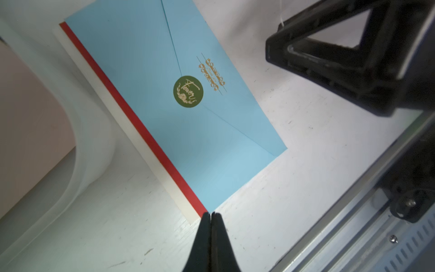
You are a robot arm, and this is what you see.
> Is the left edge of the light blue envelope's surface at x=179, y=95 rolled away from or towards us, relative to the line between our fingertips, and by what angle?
Towards by 8 deg
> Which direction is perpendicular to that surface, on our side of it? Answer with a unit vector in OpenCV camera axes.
(0.15, 0.06, -0.99)
